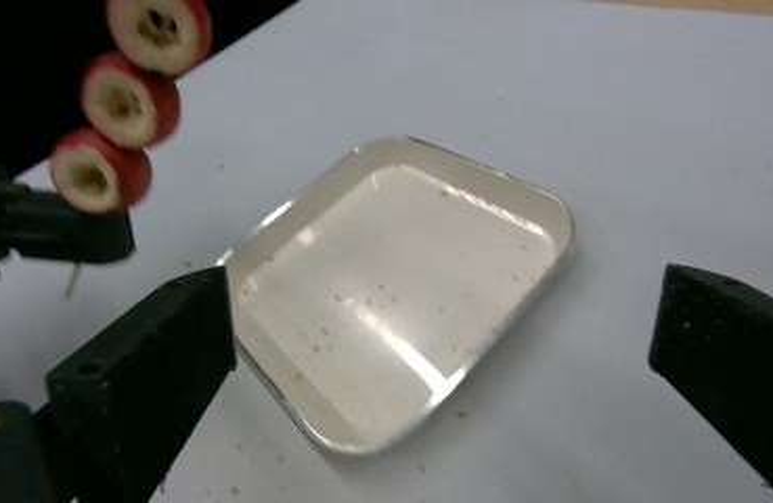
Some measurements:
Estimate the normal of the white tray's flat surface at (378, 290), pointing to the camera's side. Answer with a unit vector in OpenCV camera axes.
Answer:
x=-0.29, y=-0.63, z=-0.72
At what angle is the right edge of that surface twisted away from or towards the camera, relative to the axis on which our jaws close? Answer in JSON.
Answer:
{"direction": "towards", "degrees": 16}
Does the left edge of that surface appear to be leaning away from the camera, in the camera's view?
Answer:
yes
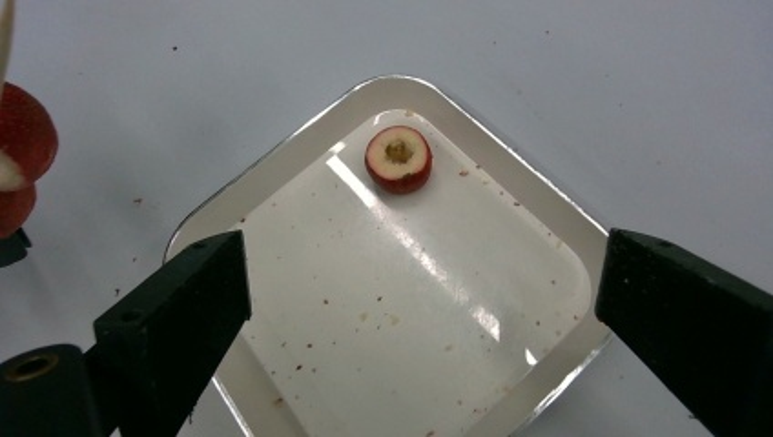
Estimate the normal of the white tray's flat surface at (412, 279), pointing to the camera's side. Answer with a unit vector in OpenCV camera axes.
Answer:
x=-0.12, y=-0.35, z=-0.93
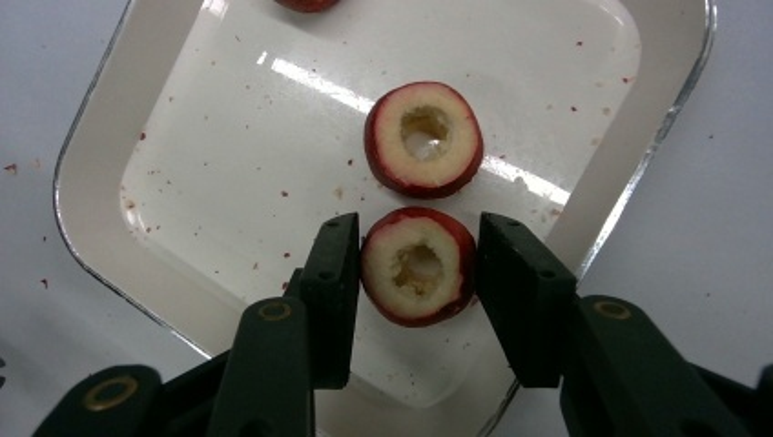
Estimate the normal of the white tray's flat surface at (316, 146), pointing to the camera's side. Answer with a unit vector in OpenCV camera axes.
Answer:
x=-0.21, y=-0.03, z=-0.98
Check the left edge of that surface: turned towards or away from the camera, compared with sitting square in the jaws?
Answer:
away
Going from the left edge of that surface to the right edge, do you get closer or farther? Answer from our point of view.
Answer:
closer
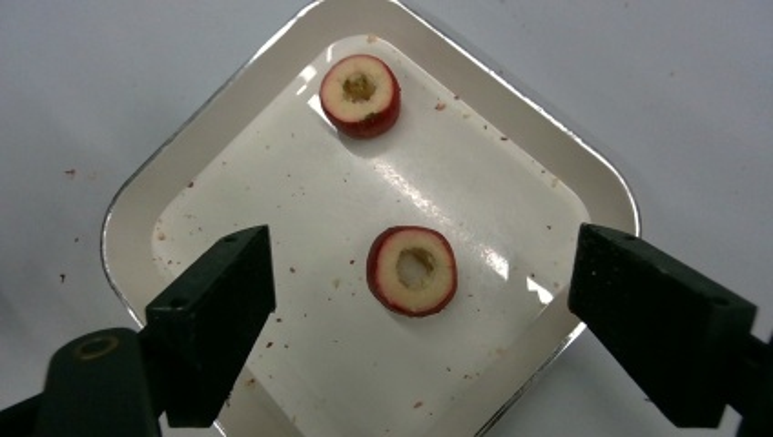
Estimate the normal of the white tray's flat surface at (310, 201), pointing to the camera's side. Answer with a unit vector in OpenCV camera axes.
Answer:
x=-0.14, y=-0.19, z=-0.97
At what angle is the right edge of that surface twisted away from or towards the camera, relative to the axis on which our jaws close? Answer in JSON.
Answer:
{"direction": "towards", "degrees": 9}
